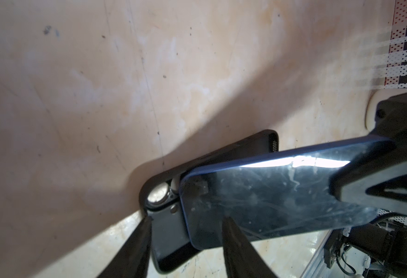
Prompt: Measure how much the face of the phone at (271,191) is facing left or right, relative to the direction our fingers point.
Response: 2° right

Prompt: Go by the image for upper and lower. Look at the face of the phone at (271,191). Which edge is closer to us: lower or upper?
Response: Upper

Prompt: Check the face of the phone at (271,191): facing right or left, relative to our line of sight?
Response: Right

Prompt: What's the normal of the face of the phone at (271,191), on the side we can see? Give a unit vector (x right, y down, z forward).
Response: [0.14, 0.34, -0.93]

